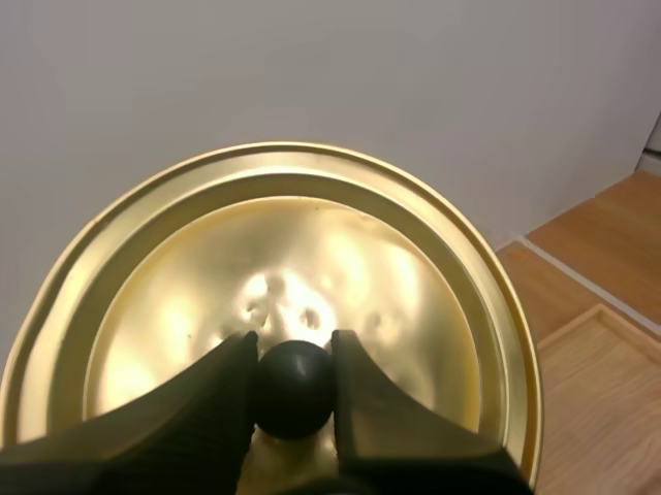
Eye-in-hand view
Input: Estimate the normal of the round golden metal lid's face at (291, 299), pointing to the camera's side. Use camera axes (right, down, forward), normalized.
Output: (0.04, -0.25, -0.97)
